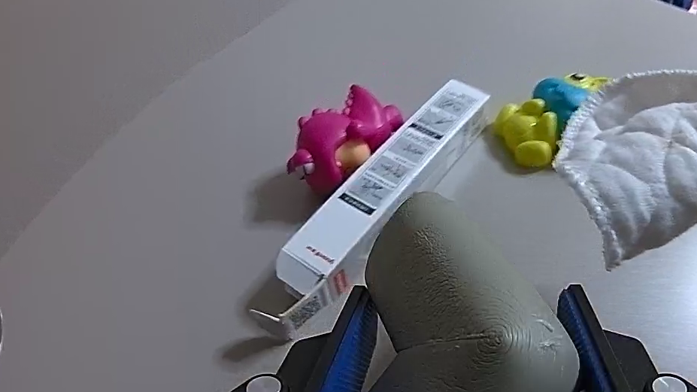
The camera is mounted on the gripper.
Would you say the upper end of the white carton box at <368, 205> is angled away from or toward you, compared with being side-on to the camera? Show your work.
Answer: Ends: upper <479, 87>; lower <262, 327>
Axis, lower to upper (right, down, forward): [0.63, -0.65, 0.43]
Result: Away
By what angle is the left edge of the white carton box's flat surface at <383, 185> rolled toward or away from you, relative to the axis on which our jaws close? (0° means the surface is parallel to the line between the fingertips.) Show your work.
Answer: Normal (right, down, forward): [-0.12, -0.64, -0.76]
Line between the fingertips: [0.97, 0.01, -0.25]
Result: Toward by 4 degrees
